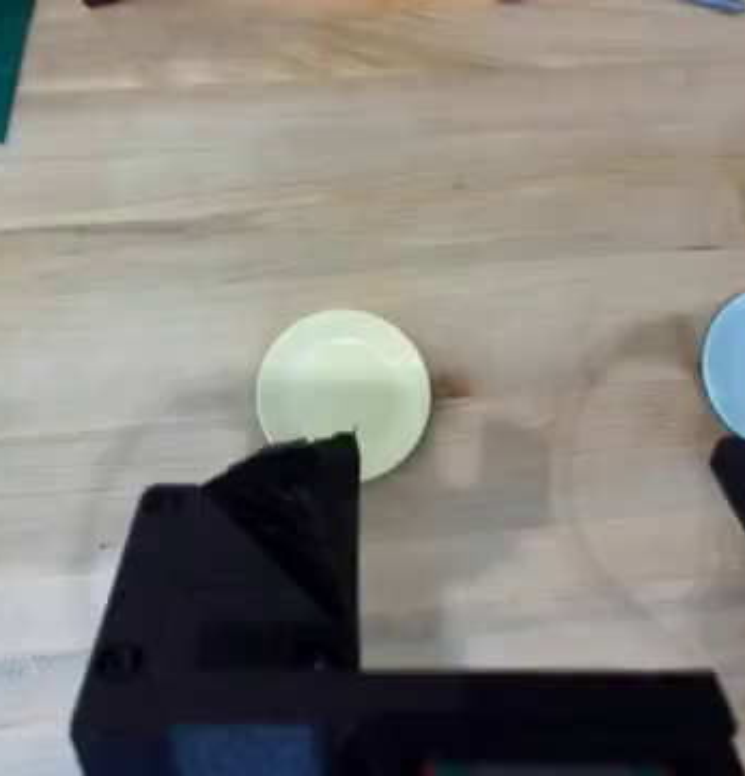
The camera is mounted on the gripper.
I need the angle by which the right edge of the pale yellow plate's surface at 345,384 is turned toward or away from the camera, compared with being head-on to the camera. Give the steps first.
Normal (right, down, forward): [0.04, -0.07, -1.00]
Result: 0 degrees
